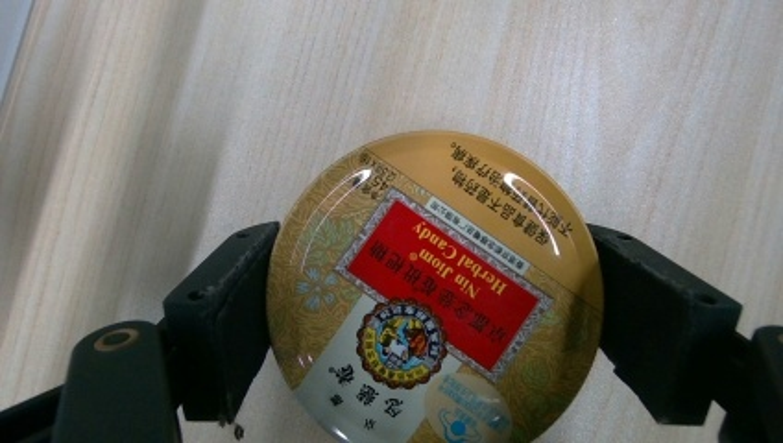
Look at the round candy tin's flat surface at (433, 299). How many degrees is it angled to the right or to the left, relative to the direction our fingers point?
1 degree to the left
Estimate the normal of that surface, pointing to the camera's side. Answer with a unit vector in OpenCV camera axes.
(-0.01, -0.05, -1.00)
